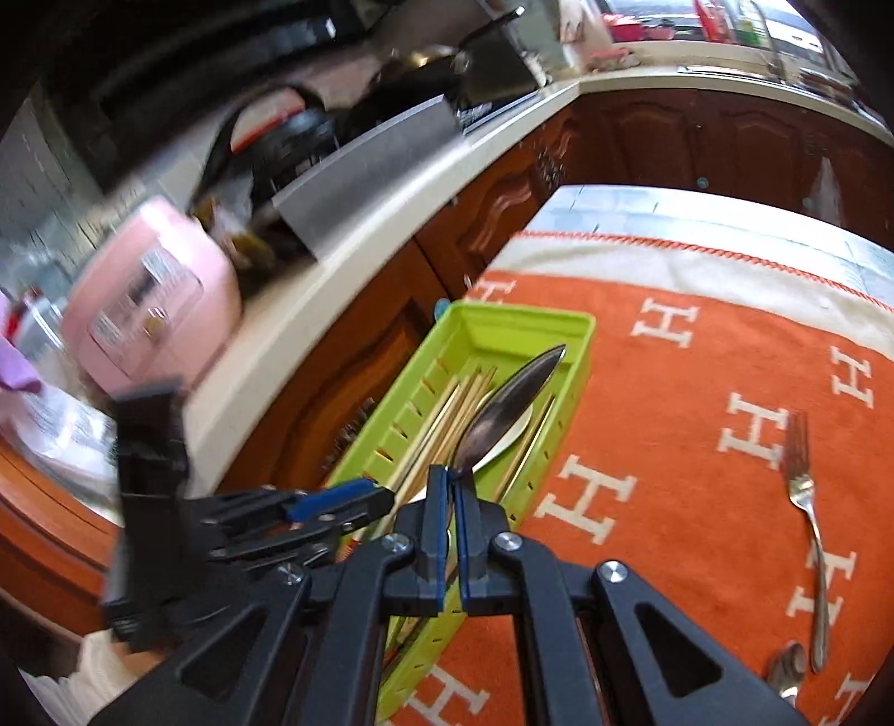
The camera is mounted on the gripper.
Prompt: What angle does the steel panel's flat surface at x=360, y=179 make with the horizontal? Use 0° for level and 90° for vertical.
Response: 89°.

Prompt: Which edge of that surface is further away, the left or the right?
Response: The right edge.

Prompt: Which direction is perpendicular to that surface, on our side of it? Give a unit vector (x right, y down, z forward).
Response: [0.76, 0.18, -0.62]

